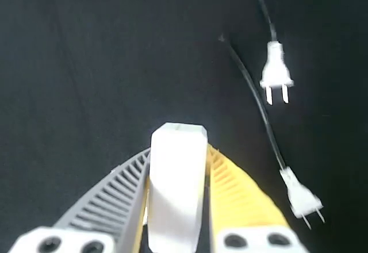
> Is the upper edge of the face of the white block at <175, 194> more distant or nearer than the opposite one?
nearer
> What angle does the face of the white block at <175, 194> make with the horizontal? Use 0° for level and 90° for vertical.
4 degrees
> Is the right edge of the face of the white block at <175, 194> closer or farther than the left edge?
closer
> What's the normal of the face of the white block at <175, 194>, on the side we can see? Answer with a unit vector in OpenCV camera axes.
(-0.12, 0.20, -0.97)
